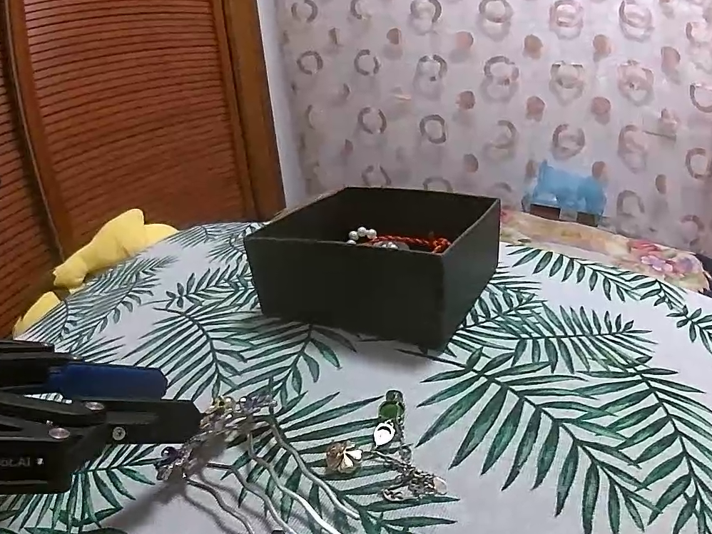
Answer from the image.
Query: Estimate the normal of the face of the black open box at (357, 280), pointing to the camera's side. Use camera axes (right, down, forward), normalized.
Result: (-0.48, 0.42, -0.77)
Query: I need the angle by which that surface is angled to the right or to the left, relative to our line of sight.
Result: left by 32 deg
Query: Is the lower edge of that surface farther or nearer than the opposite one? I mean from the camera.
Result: farther
